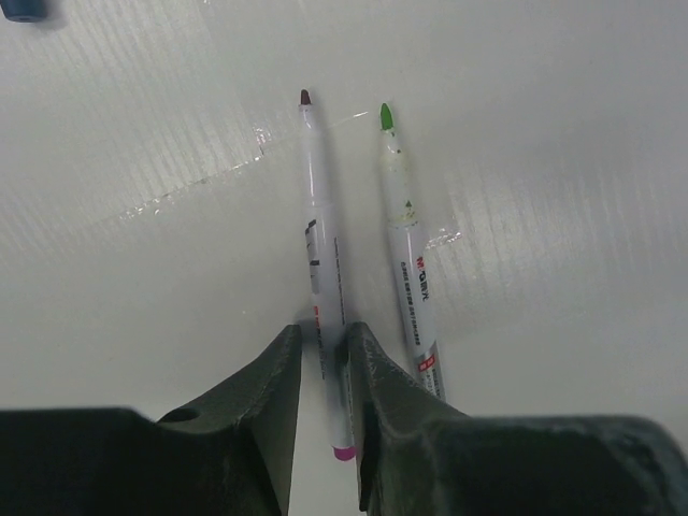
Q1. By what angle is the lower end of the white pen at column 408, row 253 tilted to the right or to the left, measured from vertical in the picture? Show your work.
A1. Ends: lower column 431, row 402; upper column 384, row 104
Result: 9 degrees to the right

